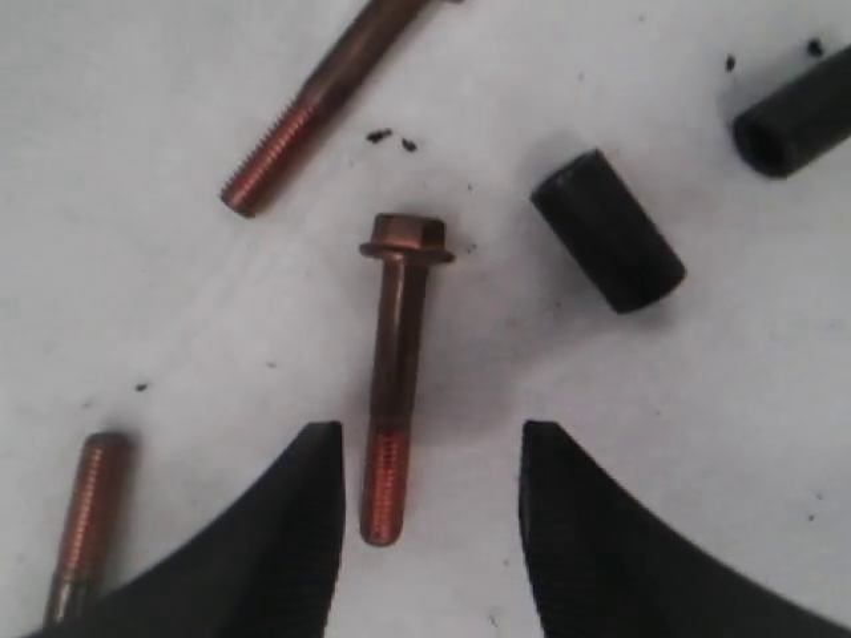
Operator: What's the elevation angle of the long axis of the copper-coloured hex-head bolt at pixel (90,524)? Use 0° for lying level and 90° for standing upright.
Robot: 5 degrees
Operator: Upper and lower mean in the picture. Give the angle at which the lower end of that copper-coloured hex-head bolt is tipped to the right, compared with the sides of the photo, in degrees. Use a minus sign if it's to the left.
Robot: -15
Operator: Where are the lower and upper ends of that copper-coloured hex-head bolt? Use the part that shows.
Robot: (64,626) and (114,432)
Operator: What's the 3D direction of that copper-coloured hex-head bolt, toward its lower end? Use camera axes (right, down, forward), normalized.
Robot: x=-0.23, y=0.97, z=-0.01
